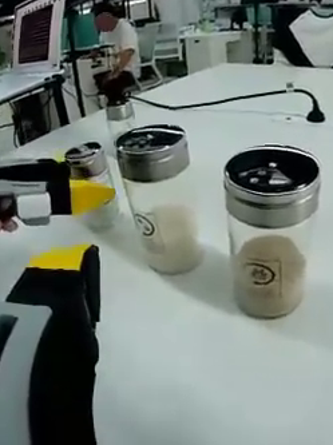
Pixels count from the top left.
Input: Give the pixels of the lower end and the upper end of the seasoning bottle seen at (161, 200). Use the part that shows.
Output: (181, 272) and (145, 126)
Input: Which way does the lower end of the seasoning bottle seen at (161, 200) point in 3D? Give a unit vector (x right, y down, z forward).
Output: x=0.19, y=0.78, z=0.60
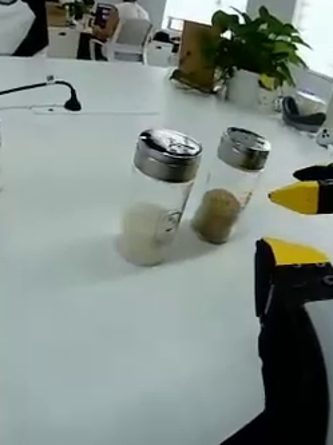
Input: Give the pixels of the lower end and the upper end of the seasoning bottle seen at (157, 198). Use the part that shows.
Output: (138, 264) and (173, 131)
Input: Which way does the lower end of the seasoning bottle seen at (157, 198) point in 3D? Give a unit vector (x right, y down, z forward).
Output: x=-0.23, y=0.77, z=0.60
